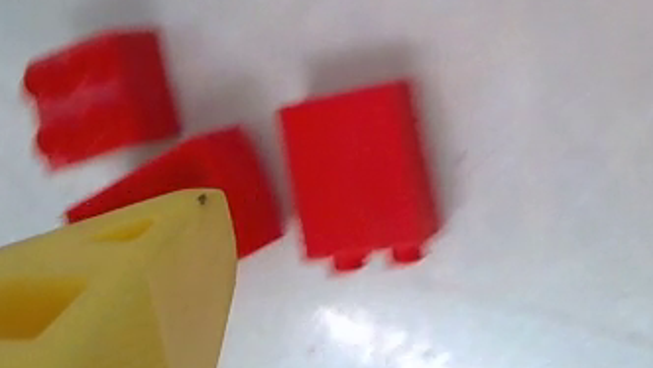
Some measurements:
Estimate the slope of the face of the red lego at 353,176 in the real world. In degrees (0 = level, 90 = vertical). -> 2°
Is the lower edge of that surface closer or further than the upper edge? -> Further
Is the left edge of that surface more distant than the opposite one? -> Yes
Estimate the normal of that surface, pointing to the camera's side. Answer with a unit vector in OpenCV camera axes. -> x=-0.46, y=0.19, z=-0.87
